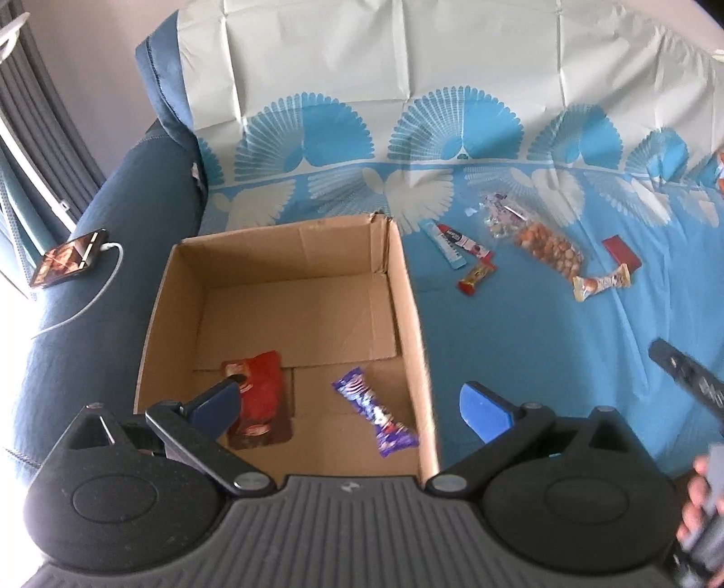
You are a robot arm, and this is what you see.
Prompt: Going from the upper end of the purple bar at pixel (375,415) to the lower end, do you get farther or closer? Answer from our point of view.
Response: Closer.

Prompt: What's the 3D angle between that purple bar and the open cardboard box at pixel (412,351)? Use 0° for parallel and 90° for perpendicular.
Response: 31°.

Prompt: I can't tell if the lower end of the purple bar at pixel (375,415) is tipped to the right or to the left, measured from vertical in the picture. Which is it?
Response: Right.

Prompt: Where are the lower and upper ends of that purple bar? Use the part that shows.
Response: (406,455) and (344,374)

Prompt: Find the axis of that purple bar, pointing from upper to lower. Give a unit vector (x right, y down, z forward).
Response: x=0.52, y=0.51, z=-0.69

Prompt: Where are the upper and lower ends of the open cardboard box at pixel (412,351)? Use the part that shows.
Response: (387,221) and (432,480)

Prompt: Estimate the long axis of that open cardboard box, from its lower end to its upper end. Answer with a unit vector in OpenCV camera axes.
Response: x=-0.09, y=-0.80, z=0.59

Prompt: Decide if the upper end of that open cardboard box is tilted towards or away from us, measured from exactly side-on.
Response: Away.

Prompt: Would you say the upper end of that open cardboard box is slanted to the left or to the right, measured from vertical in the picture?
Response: Left.

